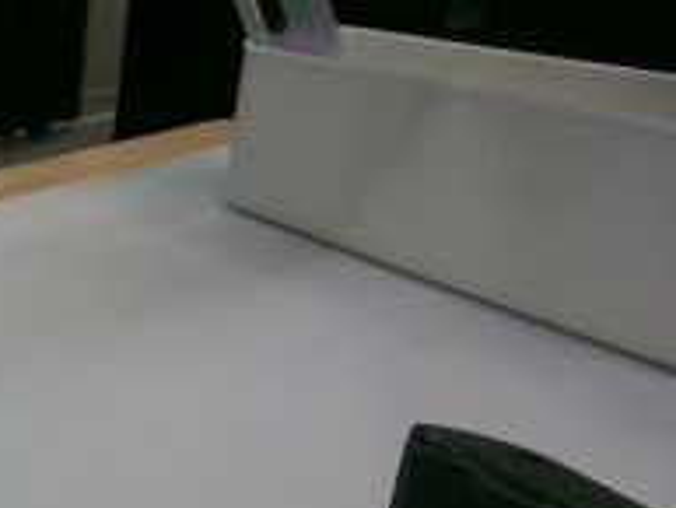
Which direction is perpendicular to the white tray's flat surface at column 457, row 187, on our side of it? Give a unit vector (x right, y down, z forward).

x=-0.52, y=0.24, z=-0.82

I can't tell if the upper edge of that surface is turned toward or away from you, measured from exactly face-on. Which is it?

Toward.

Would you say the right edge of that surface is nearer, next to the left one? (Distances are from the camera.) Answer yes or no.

Yes.

